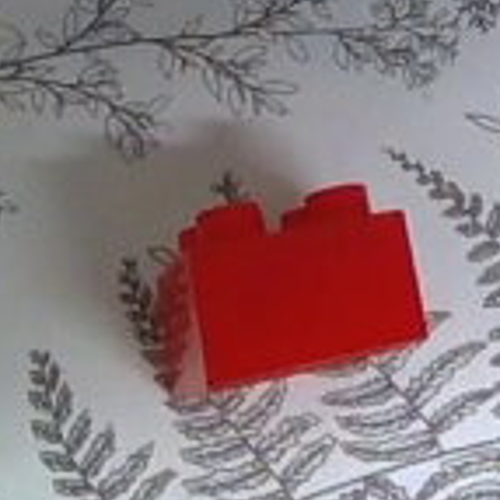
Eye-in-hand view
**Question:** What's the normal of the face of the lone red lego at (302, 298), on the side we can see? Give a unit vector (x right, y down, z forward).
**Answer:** x=0.15, y=-0.15, z=-0.98

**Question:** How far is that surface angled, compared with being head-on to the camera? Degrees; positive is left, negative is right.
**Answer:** -11

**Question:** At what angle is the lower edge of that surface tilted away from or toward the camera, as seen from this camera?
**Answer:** toward the camera by 7 degrees

